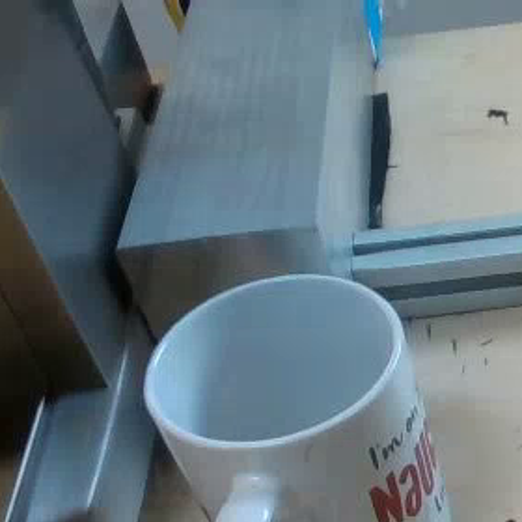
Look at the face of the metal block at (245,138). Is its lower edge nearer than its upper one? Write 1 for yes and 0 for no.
1
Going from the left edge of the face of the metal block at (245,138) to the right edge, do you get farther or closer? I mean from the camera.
Closer.
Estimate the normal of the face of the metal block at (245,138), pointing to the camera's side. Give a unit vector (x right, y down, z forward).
x=-0.24, y=-0.80, z=-0.55
